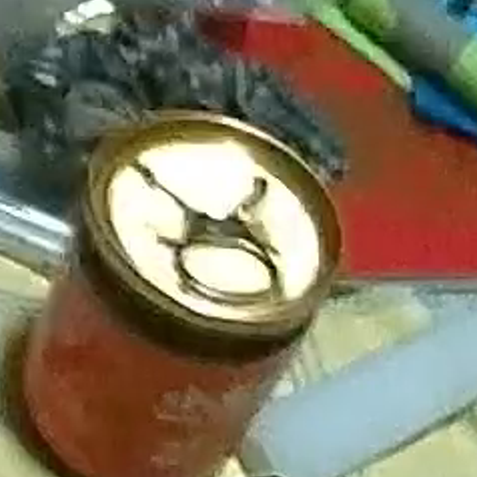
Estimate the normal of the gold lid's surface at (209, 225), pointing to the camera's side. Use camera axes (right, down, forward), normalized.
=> x=0.37, y=-0.59, z=-0.72
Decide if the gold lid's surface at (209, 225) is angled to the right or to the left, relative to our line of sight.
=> right
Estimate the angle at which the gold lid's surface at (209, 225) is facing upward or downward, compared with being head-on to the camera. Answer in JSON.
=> {"direction": "up", "degrees": 39}
